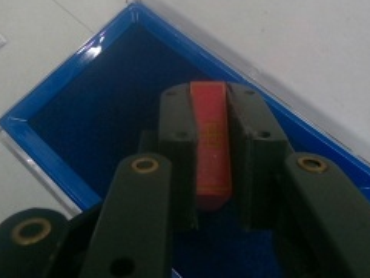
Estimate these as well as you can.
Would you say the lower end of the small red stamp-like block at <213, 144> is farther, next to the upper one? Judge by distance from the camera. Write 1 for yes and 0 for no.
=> 0
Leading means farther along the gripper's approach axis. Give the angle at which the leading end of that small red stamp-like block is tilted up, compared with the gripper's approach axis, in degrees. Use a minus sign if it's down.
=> 43
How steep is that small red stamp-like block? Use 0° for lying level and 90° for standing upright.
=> 5 deg.
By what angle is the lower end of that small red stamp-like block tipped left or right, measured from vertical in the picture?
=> 4 deg right.
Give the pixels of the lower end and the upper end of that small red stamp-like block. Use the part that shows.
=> <217, 211> and <209, 81>
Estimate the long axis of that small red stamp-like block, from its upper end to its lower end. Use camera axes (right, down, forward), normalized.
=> x=0.02, y=0.93, z=-0.37
